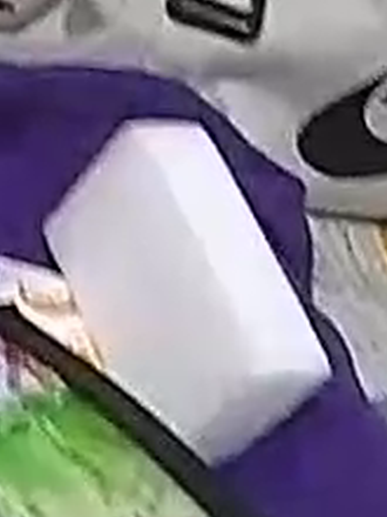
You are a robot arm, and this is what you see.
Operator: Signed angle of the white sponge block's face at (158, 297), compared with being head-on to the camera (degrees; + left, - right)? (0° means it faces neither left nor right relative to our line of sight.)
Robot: 43
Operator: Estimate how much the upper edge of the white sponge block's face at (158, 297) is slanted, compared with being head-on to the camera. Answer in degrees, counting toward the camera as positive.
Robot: 0
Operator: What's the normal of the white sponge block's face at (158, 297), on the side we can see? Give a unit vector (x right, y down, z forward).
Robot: (-0.66, -0.02, -0.75)
